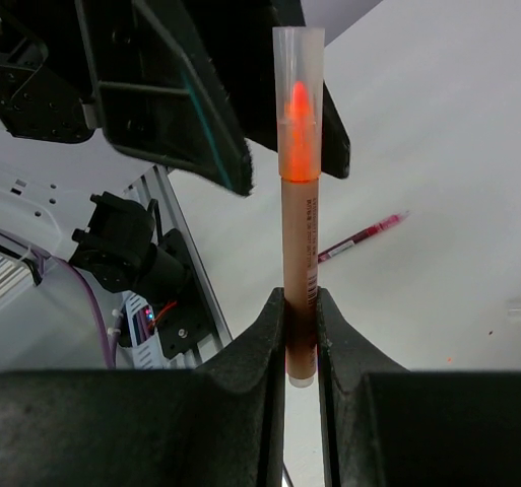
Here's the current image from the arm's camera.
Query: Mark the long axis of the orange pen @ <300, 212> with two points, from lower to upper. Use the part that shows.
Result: <301, 386> and <299, 27>
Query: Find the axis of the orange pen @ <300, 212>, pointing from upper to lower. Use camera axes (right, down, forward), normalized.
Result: [0.05, 0.92, 0.40]
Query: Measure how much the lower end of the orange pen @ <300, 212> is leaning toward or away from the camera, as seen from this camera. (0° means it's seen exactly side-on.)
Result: Away by 23°
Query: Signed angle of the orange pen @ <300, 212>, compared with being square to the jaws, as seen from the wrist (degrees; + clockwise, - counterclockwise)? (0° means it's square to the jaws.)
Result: 0
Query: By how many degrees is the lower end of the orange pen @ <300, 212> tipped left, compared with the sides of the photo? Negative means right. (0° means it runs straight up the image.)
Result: 0
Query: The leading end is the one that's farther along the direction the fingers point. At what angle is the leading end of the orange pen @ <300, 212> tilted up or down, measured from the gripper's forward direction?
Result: Up by 64°
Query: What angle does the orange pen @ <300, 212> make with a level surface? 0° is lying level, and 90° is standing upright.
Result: 50°
